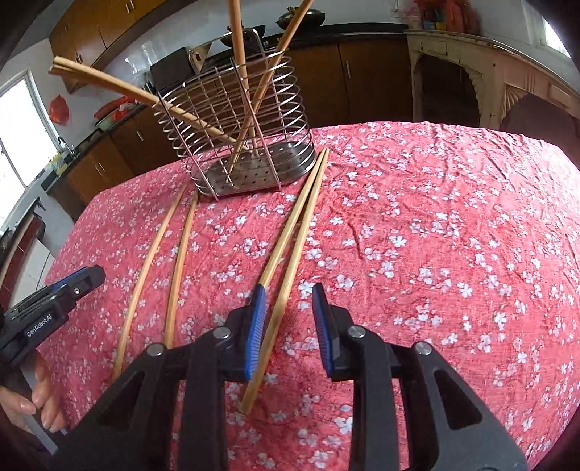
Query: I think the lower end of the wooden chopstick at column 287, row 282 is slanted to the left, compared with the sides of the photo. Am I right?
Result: yes
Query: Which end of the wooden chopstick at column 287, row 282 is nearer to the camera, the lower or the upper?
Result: the lower end
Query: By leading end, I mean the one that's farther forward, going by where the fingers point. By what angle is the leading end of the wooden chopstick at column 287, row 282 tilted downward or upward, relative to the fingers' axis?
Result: upward by 40°
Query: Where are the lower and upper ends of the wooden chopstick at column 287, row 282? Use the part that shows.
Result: column 245, row 413 and column 327, row 149
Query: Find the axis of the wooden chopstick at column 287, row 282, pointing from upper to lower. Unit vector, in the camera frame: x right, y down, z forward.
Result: x=-0.27, y=0.78, z=-0.56
